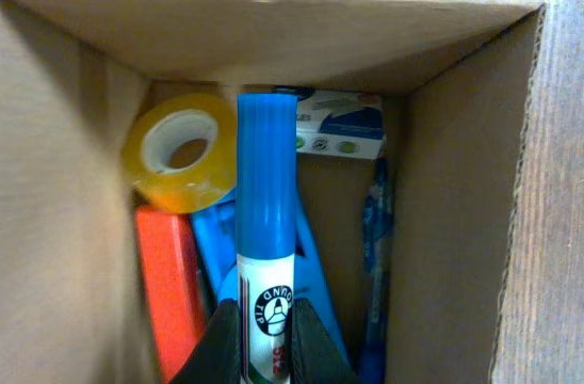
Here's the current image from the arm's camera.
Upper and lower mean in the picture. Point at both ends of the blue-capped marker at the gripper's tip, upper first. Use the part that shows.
(265, 94) and (266, 382)

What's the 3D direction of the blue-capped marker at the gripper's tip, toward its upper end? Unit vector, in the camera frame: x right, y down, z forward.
(0.00, -1.00, -0.07)

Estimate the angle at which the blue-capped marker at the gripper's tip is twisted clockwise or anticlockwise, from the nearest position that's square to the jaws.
anticlockwise by 1°

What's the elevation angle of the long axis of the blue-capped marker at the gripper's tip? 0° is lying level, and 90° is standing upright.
2°

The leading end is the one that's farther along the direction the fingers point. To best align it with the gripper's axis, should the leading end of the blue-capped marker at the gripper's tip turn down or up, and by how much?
turn it down by 68°

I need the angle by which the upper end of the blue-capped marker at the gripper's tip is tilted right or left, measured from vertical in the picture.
0°

